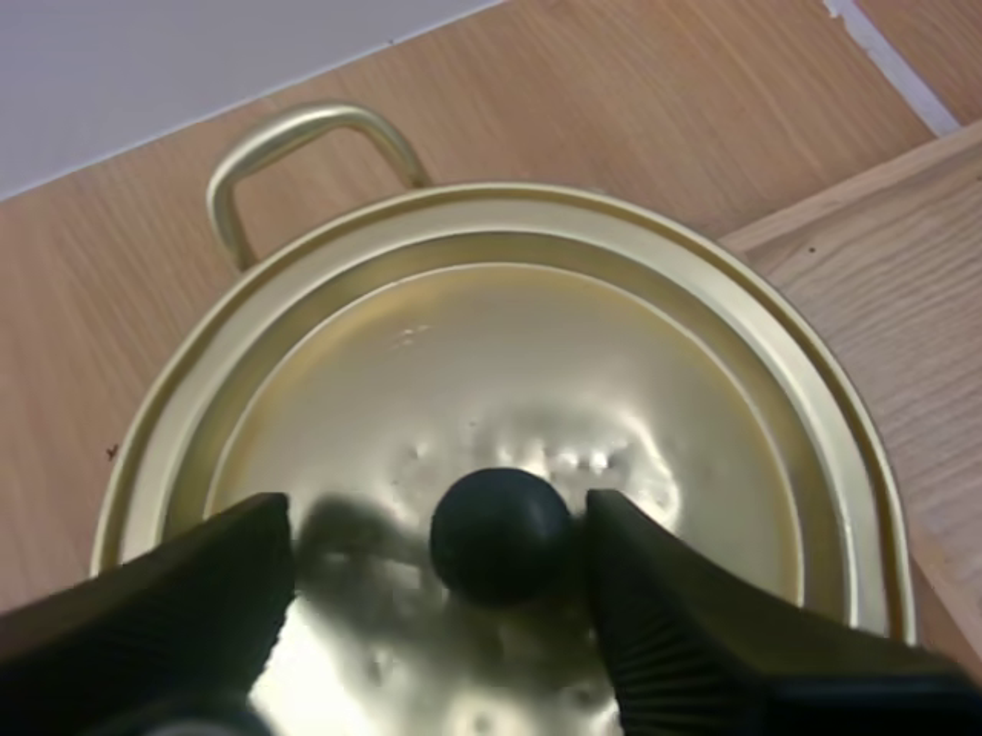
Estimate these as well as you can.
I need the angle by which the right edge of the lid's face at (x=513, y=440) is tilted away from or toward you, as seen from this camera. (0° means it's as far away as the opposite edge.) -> 2 degrees away.
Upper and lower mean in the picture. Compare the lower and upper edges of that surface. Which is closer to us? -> Lower.
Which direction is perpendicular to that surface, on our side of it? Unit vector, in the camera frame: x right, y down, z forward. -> [0.01, -0.32, -0.95]
